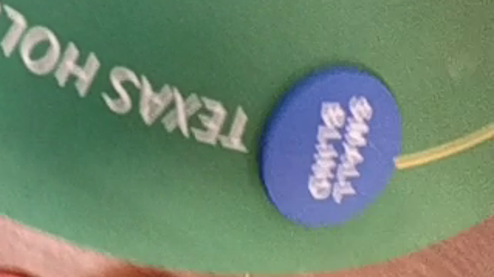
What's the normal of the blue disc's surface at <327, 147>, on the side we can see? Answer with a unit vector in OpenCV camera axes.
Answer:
x=0.33, y=0.32, z=-0.89
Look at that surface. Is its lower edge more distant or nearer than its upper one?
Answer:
more distant
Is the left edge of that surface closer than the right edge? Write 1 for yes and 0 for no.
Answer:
1
